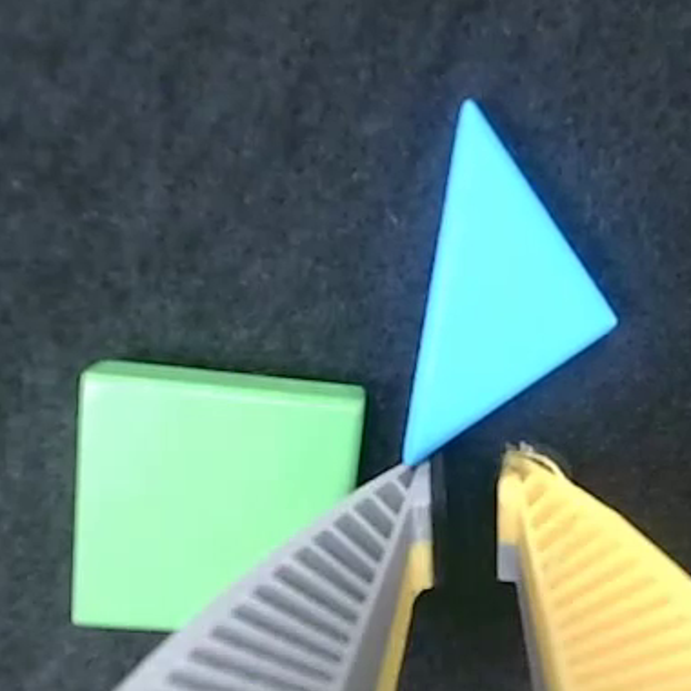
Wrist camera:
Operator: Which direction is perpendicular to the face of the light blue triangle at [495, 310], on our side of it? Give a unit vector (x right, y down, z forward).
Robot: [-0.10, 0.21, -0.97]
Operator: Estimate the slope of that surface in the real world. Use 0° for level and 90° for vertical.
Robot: 2°
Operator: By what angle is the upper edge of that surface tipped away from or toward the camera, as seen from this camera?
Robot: 10° toward
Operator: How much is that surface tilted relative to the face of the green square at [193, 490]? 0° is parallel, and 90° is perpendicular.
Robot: 1°
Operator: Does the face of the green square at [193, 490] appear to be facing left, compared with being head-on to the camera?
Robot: Yes
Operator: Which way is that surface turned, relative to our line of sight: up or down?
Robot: Down
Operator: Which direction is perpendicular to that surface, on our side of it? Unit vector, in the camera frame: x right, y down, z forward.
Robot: [-0.09, 0.23, -0.97]
